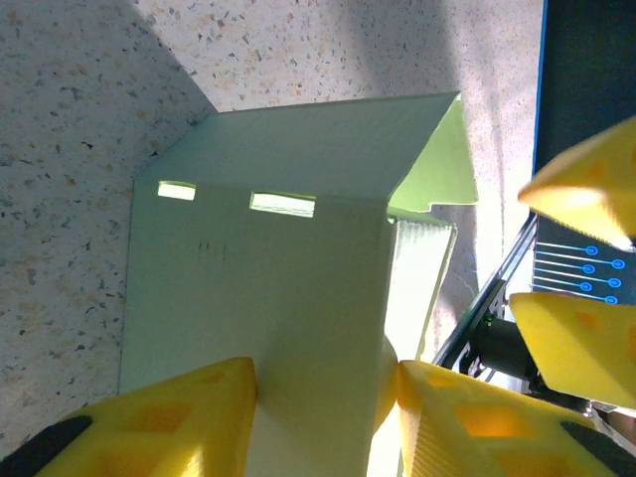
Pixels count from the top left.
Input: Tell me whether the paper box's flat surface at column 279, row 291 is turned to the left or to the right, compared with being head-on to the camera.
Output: Left
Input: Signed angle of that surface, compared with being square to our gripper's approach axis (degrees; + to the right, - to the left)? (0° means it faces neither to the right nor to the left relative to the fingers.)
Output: -39
